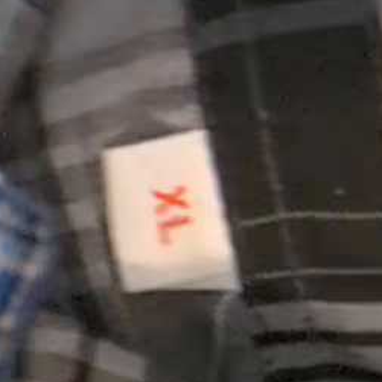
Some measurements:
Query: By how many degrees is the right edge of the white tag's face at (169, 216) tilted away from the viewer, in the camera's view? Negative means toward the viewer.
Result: -2
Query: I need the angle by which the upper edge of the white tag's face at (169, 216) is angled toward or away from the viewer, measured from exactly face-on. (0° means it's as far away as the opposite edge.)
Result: Toward the viewer by 8 deg.
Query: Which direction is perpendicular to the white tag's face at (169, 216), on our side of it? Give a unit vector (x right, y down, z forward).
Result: x=-0.02, y=0.12, z=-0.99
